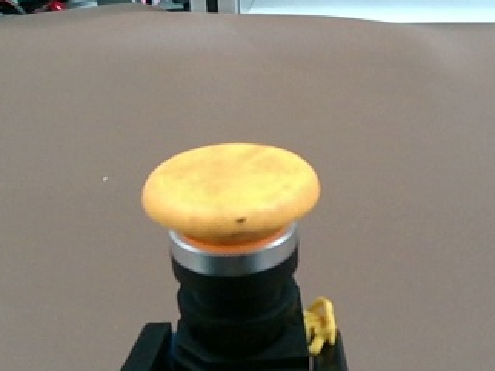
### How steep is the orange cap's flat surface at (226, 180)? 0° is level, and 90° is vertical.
2°

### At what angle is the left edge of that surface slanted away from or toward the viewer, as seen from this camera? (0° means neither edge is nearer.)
6° away

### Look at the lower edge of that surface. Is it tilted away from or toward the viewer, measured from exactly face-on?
toward

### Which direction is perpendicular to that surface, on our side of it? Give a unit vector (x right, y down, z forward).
(-0.04, -0.84, -0.53)

